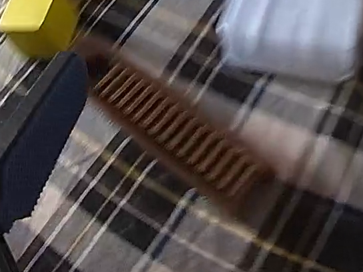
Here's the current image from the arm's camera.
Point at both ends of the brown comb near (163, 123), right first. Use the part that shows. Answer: (254, 197) and (79, 42)
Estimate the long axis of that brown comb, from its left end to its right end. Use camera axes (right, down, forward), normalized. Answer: (0.67, 0.59, -0.44)
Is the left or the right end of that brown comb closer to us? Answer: Right.
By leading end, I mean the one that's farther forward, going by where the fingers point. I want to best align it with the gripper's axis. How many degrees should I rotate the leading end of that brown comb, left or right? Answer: Turn it 48 degrees right.
